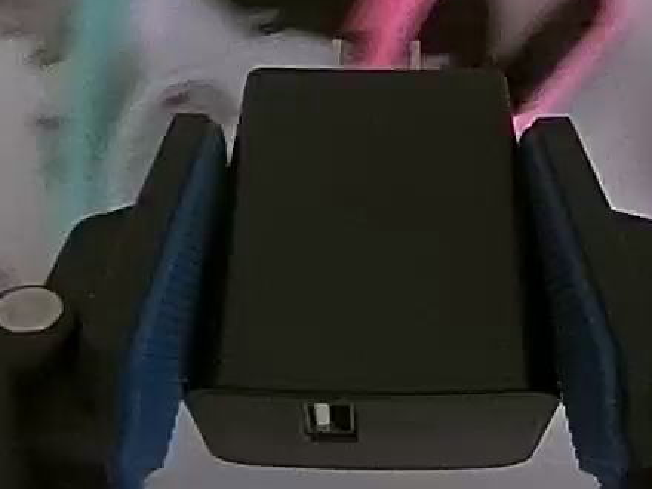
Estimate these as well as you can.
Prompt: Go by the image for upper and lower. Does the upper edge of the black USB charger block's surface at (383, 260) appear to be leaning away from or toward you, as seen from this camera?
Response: away

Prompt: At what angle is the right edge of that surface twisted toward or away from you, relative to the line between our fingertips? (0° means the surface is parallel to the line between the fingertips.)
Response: away by 1 degree

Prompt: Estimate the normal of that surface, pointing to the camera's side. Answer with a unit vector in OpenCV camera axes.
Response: [-0.02, -0.35, -0.94]

